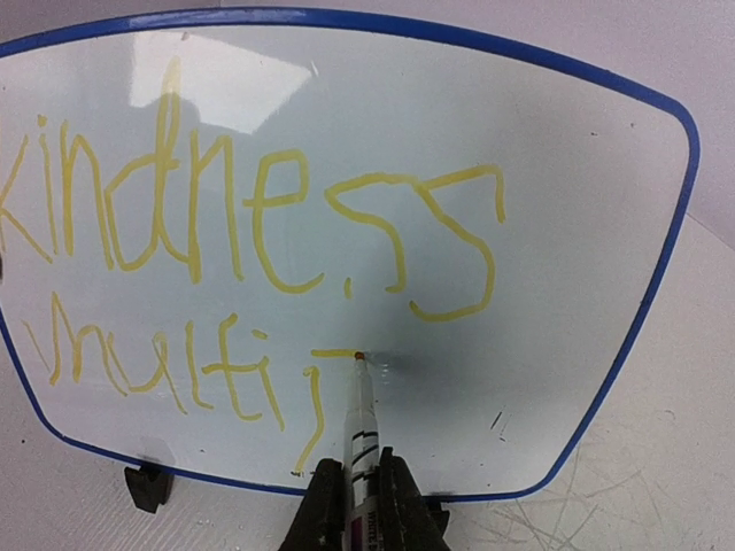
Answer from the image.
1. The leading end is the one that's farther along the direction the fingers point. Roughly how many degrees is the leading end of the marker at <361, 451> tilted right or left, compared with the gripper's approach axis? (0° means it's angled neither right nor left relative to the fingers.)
0°
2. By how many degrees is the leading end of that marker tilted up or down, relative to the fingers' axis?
11° down
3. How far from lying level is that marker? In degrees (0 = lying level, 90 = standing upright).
41°
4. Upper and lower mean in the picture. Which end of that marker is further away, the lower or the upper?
upper
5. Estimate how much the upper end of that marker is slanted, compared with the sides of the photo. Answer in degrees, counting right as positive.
0
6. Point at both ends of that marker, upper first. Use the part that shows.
<361, 352> and <361, 550>
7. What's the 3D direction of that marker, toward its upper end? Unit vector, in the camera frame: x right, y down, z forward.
[-0.02, -0.26, 0.96]
